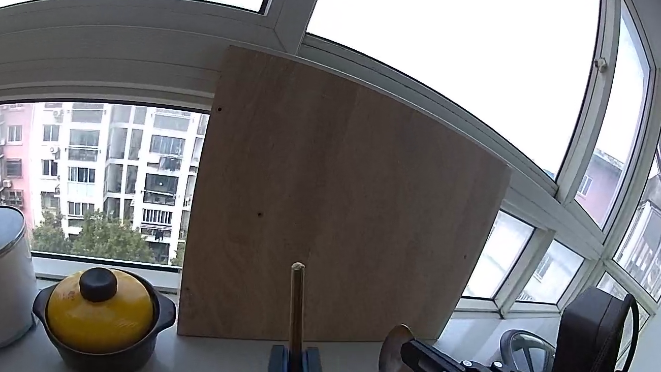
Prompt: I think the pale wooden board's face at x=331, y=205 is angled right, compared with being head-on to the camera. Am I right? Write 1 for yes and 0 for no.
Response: 1

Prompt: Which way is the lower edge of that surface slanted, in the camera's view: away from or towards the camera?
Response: away

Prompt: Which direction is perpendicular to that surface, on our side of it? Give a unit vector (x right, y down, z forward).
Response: [0.38, 0.23, -0.90]

